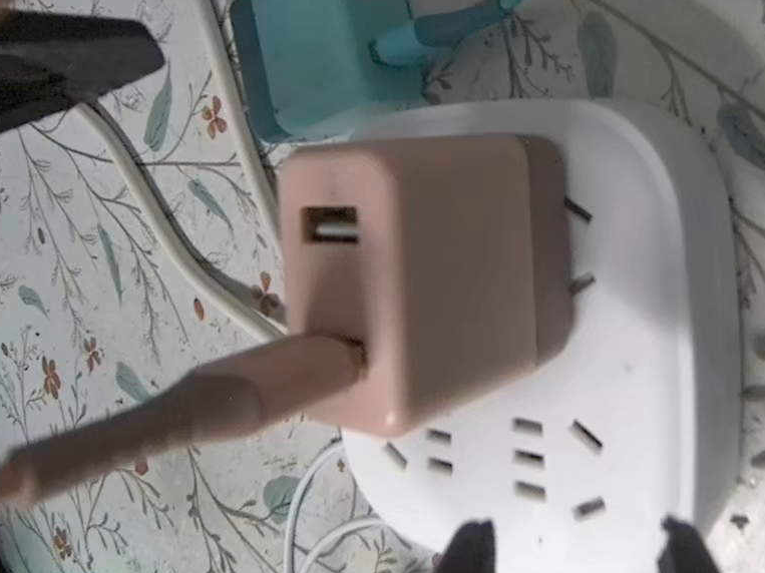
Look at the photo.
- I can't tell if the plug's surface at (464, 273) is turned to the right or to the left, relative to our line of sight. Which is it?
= to the right
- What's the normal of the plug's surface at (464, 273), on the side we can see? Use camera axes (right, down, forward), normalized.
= [0.68, 0.07, -0.73]
